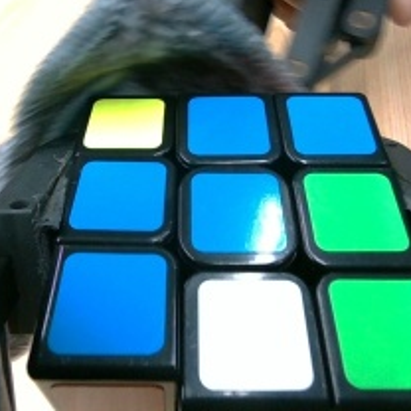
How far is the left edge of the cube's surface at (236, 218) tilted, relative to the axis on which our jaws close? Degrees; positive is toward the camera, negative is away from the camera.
-2
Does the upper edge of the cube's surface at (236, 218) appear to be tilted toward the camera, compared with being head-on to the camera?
no
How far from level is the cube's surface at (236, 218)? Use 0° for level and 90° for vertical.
8 degrees
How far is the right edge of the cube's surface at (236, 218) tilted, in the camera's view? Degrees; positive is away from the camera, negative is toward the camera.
4
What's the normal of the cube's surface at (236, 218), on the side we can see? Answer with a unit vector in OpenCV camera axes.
x=0.00, y=-0.58, z=-0.82
